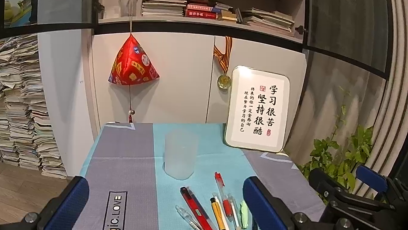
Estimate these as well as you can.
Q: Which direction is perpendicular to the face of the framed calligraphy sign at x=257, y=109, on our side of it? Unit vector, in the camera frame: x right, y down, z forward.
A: [-0.03, -0.02, -1.00]
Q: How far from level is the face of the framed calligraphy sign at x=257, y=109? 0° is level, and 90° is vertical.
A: 65 degrees
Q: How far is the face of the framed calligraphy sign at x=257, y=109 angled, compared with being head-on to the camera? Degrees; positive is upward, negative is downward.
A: 3
